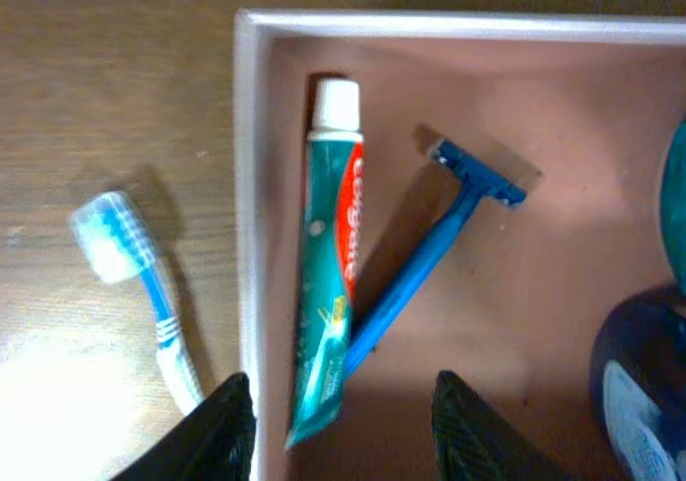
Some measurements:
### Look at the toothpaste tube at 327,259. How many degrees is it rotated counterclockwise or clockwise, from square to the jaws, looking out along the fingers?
clockwise by 4 deg

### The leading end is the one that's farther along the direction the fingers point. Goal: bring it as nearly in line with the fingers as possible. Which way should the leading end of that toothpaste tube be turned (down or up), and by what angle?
turn it down by 73 deg

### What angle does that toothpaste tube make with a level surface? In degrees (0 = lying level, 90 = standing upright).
5 deg

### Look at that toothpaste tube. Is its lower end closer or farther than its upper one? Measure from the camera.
farther

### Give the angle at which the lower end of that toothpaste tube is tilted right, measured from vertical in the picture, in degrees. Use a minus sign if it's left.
-4

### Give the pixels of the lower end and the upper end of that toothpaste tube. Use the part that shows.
315,446 and 339,79

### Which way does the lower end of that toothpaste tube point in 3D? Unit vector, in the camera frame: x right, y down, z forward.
[-0.07, 0.98, 0.16]

